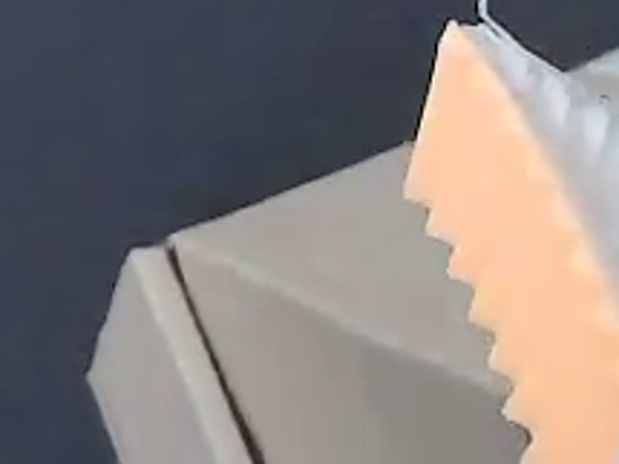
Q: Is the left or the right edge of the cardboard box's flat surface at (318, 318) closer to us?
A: the left edge
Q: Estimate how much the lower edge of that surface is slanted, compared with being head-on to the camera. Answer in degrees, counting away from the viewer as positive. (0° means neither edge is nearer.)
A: -17
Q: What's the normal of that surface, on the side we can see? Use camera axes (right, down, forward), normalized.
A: x=0.20, y=-0.34, z=-0.92
